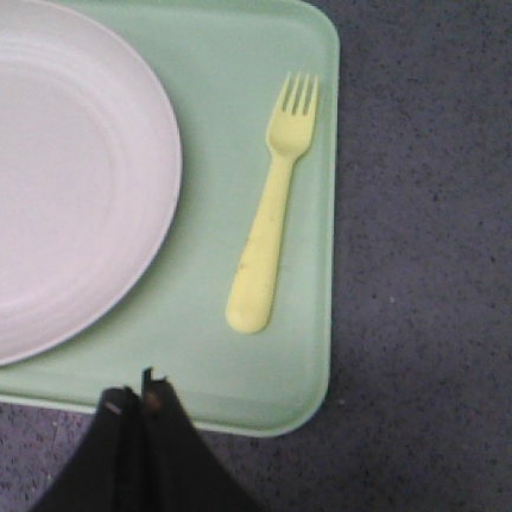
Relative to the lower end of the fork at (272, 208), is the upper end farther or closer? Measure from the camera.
farther
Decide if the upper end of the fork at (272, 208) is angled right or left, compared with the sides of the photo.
right
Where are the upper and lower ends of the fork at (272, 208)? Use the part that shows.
(304, 73) and (243, 332)
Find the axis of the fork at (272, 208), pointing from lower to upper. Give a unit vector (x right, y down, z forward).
x=0.20, y=-0.88, z=0.43
